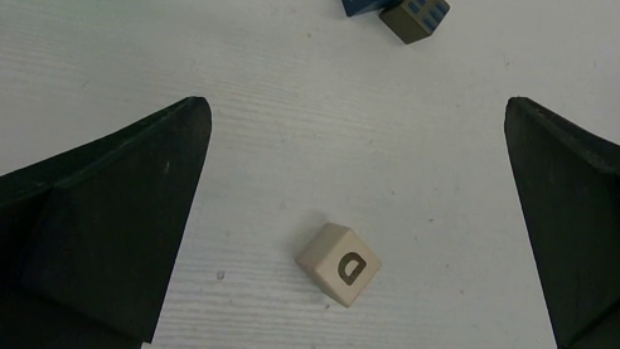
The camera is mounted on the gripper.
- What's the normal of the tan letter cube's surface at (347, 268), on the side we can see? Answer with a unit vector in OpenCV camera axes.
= x=0.33, y=0.00, z=-0.94
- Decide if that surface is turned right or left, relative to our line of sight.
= Right
